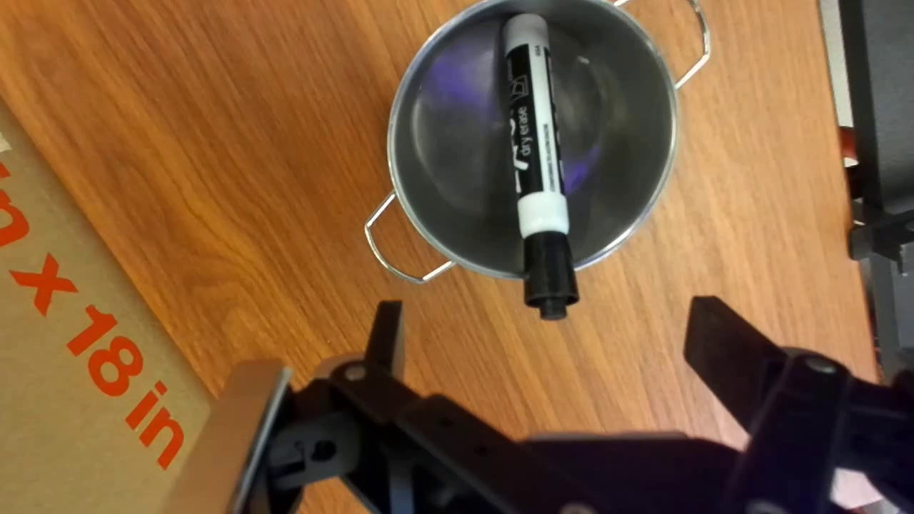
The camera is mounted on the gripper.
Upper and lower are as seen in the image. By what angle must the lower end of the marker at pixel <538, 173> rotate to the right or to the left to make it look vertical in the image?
turn it left by 6 degrees
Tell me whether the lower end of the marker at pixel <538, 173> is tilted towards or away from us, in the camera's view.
towards
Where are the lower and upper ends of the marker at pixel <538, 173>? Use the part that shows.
<554, 320> and <520, 14>
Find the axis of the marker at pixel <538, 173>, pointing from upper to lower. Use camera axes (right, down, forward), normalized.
[0.05, 0.95, -0.32]
